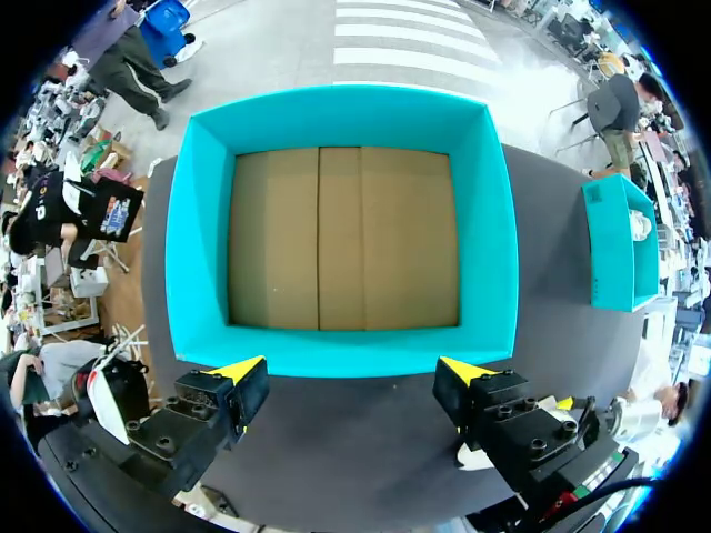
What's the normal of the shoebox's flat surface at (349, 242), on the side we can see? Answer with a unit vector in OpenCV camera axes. x=0.02, y=-0.02, z=-1.00
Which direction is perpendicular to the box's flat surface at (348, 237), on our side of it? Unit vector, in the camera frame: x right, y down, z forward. x=0.03, y=-0.02, z=-1.00
